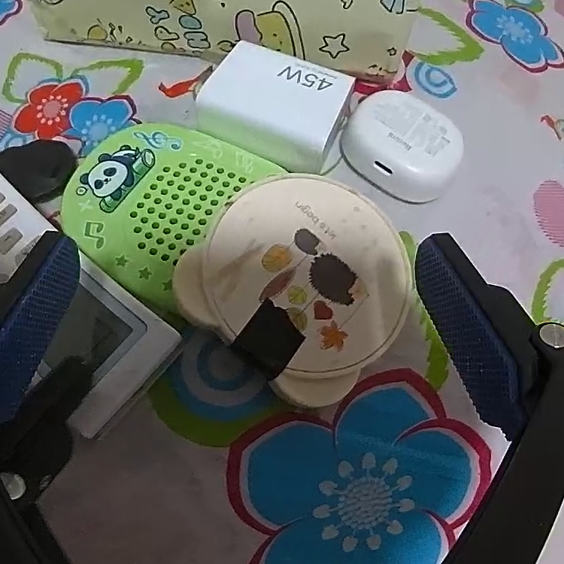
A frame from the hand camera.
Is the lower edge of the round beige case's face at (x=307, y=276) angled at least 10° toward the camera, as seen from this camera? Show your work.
Normal (right, down, forward): (0.24, -0.30, -0.92)
Result: Yes
